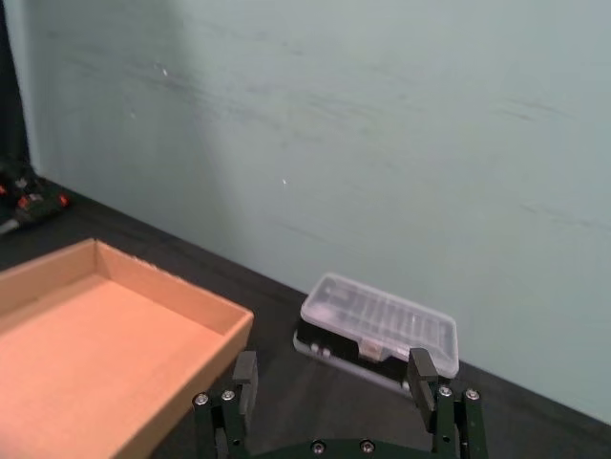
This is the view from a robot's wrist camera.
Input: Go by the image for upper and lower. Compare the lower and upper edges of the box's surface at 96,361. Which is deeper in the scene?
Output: The upper edge.
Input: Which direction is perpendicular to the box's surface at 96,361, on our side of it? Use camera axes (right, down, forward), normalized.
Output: x=0.23, y=-0.90, z=-0.38
